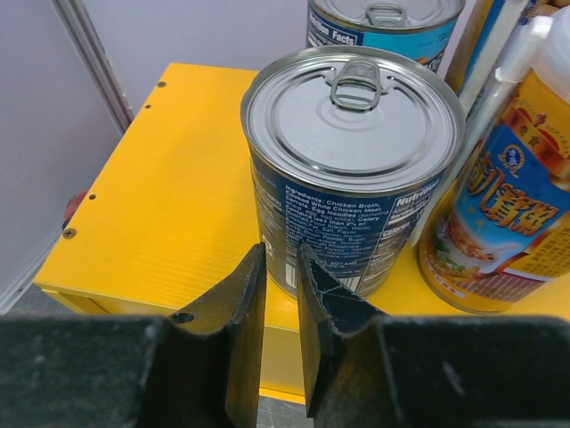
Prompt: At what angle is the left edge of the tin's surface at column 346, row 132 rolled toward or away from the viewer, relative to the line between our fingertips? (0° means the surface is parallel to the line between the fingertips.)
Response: 1° toward.

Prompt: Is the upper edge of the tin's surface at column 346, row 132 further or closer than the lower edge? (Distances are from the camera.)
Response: Further.

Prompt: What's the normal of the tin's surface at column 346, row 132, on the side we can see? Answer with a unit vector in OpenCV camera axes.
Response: (0.03, -0.55, -0.84)

